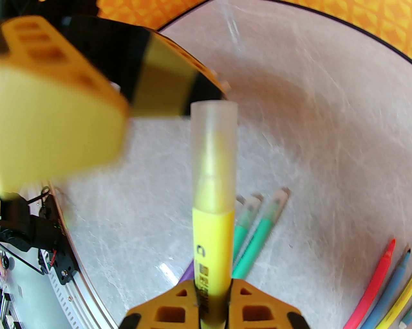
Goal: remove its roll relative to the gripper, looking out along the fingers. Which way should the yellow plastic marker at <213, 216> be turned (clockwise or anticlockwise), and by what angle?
Turn it 1° anticlockwise
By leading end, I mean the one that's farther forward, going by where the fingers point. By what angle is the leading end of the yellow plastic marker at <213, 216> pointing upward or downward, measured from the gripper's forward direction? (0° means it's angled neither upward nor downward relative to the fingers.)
71° up
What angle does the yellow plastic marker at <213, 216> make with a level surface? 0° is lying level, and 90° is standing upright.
29°
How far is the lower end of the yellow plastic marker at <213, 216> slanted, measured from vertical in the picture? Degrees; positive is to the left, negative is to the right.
0
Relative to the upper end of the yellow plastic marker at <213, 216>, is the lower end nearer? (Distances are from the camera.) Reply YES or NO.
NO
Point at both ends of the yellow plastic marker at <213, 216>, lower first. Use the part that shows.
<212, 328> and <214, 100>
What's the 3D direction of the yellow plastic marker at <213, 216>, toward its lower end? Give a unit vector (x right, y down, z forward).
(0.00, 1.00, 0.09)
